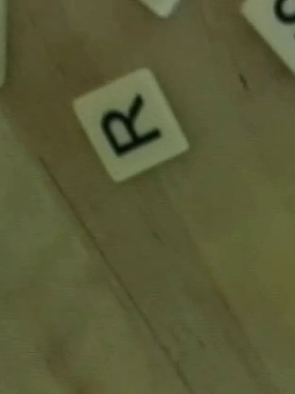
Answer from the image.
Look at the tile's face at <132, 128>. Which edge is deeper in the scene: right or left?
the left edge

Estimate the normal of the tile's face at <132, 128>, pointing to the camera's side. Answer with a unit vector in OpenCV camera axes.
x=-0.30, y=0.06, z=-0.95

